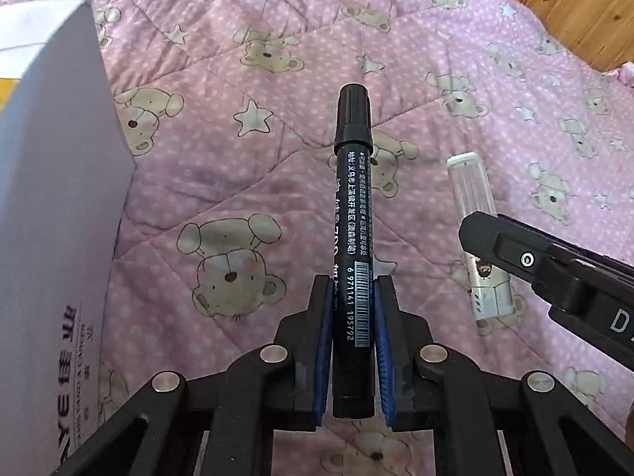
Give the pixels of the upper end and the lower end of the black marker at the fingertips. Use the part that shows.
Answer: [353, 84] and [352, 418]
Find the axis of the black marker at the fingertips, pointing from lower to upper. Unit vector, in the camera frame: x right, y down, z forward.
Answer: (0.04, -0.94, 0.33)
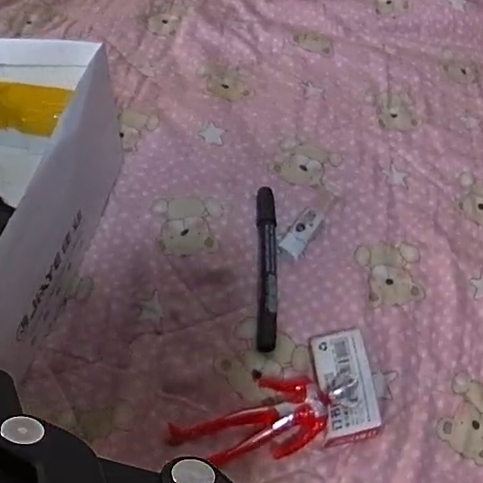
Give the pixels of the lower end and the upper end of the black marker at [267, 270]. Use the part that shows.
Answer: [265, 353] and [265, 186]
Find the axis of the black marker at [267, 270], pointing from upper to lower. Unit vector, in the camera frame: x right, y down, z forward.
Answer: (0.00, 0.80, -0.60)
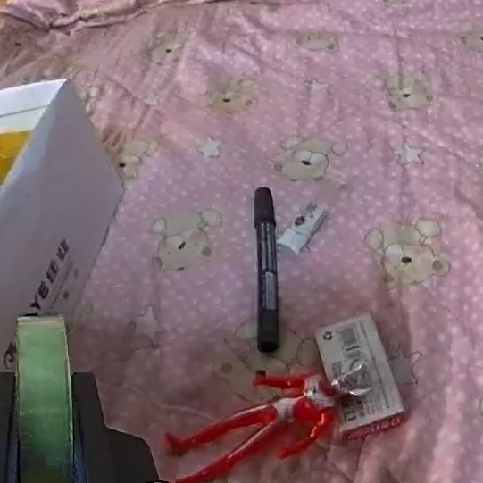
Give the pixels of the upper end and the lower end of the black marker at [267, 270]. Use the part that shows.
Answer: [263, 187] and [268, 353]
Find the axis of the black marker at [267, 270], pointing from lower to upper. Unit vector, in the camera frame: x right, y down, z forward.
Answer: (-0.01, -0.77, 0.64)
